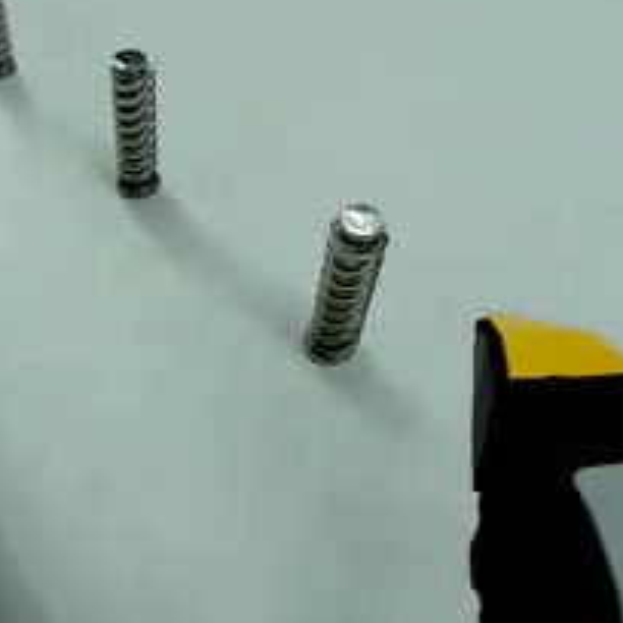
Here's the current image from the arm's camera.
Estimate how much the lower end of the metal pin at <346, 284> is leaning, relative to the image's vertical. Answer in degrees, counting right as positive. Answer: -14
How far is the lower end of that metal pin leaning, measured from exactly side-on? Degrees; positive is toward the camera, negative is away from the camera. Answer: -52
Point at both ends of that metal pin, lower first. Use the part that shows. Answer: <326, 363> and <364, 205>
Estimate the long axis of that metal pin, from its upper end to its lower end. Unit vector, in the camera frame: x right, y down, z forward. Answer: x=-0.10, y=0.58, z=0.81
